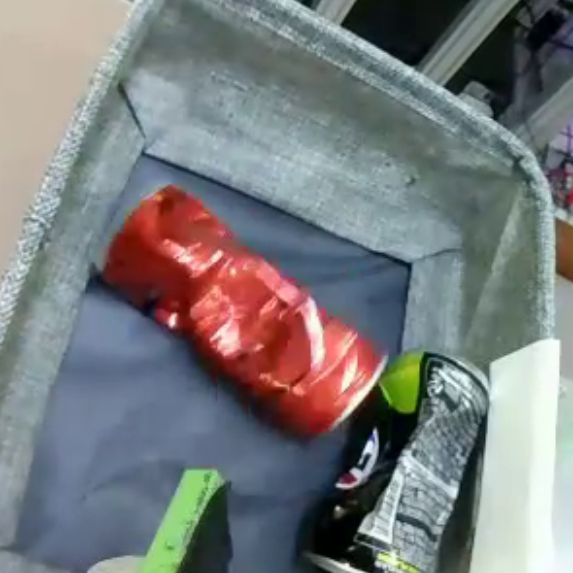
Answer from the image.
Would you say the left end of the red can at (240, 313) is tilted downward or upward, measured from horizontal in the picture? Up.
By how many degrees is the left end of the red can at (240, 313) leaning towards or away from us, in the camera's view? 0°.
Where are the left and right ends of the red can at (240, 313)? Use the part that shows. (127, 217) and (354, 407)
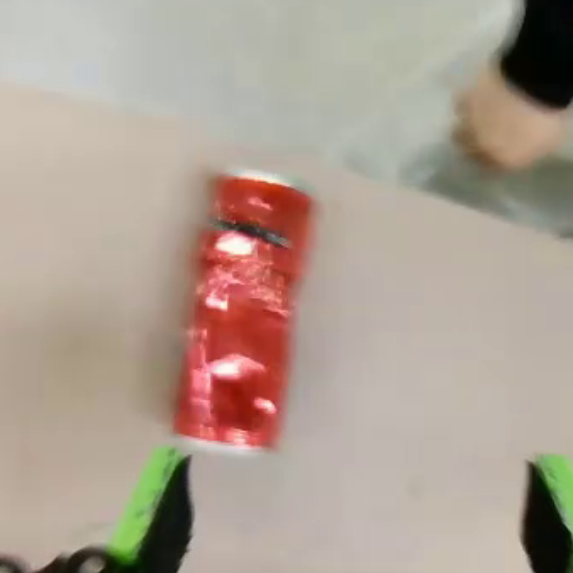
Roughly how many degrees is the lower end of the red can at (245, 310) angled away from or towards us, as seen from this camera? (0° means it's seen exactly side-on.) Towards by 7°.
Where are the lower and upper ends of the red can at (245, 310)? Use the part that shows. (225, 447) and (266, 173)
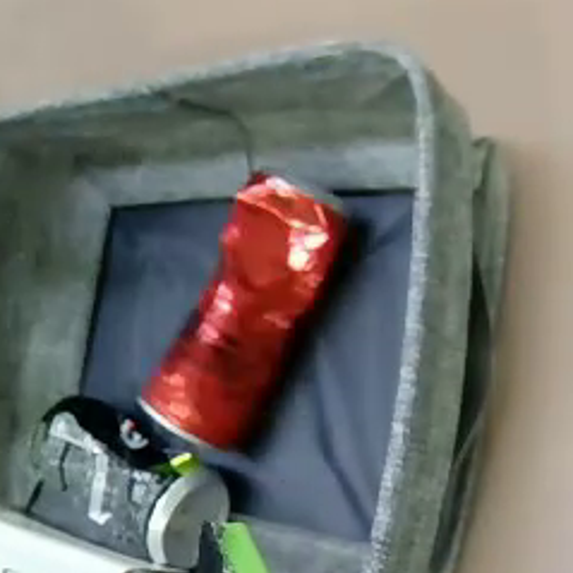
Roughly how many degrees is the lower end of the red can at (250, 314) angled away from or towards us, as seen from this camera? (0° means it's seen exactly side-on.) Away by 6°.
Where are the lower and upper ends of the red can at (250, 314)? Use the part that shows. (189, 441) and (307, 185)
